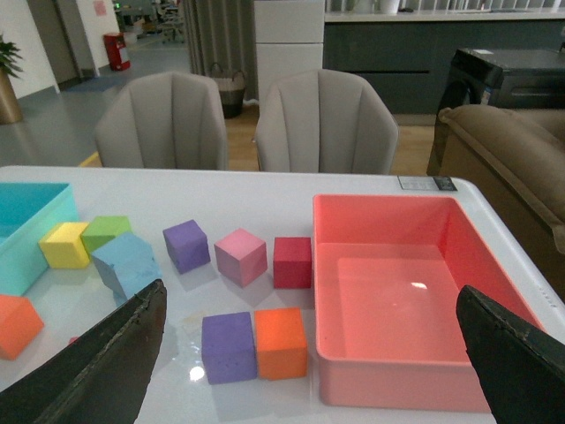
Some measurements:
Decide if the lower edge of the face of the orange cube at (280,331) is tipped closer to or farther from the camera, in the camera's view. closer
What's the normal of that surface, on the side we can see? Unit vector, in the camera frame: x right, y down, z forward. [-0.01, -0.81, -0.58]
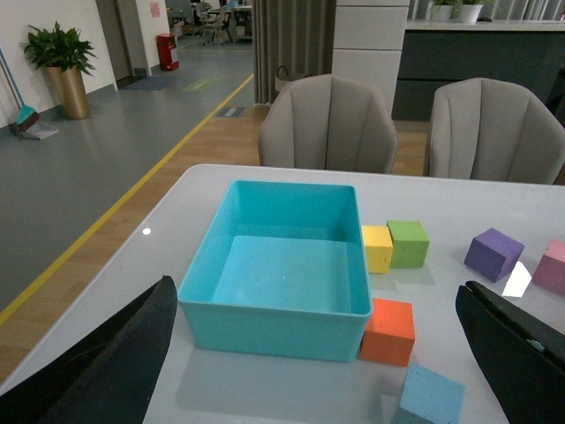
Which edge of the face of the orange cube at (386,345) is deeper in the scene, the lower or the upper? the lower edge
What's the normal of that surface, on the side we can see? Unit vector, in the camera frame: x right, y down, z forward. [-0.21, 0.55, -0.81]
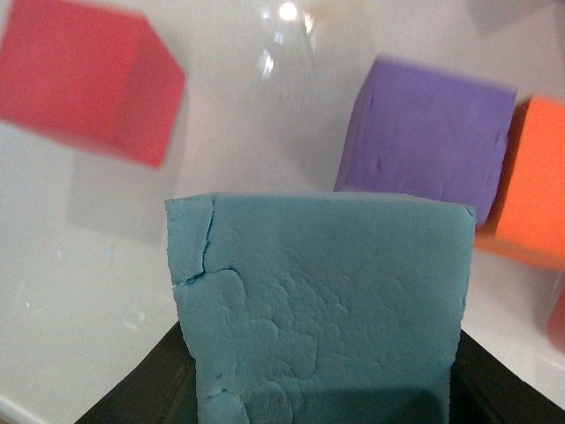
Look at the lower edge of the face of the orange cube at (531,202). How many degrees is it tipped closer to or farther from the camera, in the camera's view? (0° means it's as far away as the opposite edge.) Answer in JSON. {"direction": "closer", "degrees": 6}
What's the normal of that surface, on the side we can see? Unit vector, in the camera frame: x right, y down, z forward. [-0.08, -0.06, -1.00]
